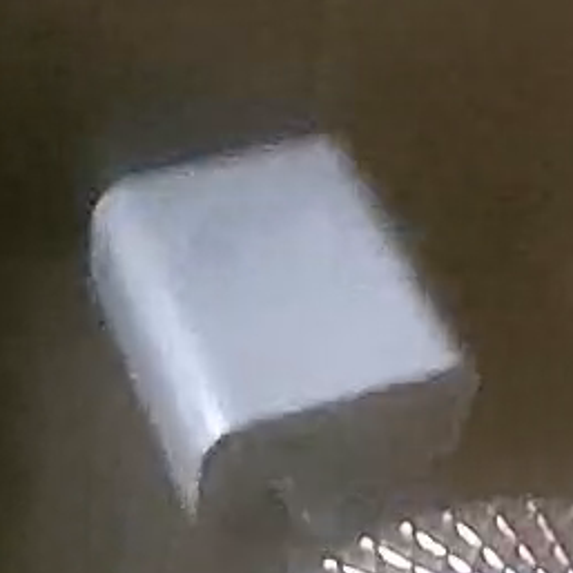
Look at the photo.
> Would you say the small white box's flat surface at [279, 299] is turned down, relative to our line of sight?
no
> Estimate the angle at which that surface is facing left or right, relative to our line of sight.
4° right
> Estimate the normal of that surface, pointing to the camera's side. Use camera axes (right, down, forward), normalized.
(0.06, -0.62, -0.78)
